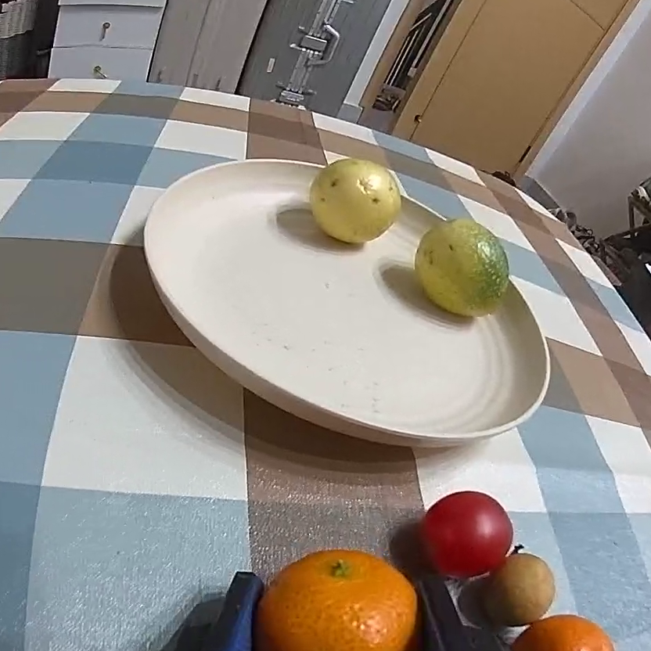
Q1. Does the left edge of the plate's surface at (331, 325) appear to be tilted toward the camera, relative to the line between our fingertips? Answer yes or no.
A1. yes

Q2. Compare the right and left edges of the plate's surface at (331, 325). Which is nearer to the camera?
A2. left

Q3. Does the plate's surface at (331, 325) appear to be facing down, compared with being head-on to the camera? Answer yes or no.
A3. no

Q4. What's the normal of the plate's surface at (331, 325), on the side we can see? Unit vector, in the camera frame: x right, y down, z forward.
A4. x=0.35, y=-0.70, z=-0.62

